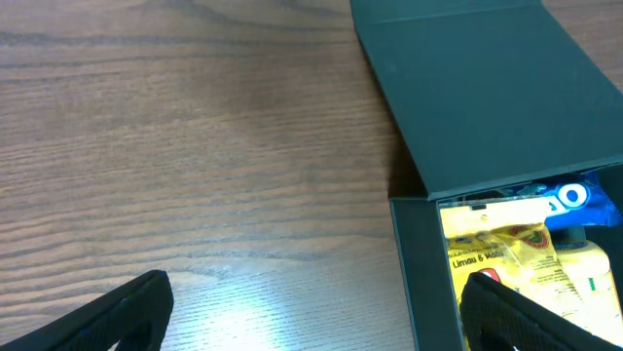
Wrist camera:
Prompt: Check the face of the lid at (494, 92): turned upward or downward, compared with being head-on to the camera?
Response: Up

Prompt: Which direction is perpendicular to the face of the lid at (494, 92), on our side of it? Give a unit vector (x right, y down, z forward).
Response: x=0.02, y=-0.49, z=-0.87

